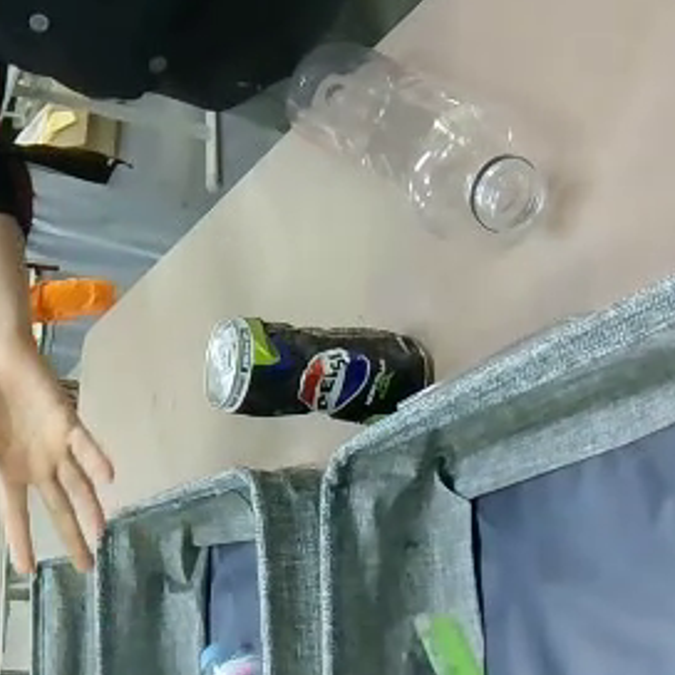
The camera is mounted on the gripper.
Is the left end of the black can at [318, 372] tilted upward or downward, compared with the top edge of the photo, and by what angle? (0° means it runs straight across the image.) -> Upward by 3°
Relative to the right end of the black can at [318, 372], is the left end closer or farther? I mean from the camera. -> Closer
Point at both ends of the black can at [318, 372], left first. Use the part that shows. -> [206, 367] and [430, 378]
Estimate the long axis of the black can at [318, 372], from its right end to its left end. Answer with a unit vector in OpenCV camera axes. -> [-0.87, -0.06, -0.48]
